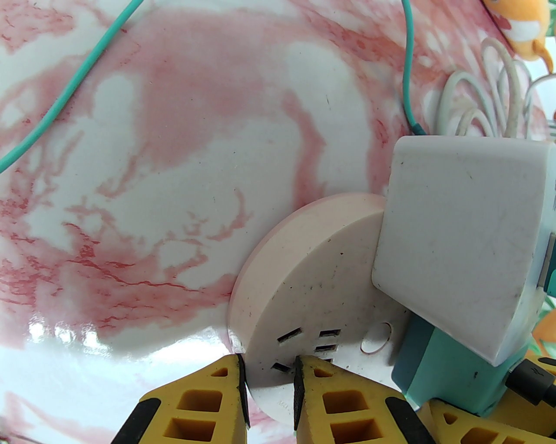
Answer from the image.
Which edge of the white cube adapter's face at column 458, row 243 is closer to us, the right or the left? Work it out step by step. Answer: Normal (right, down, forward): x=-0.90, y=0.00, z=-0.45
Result: the right edge
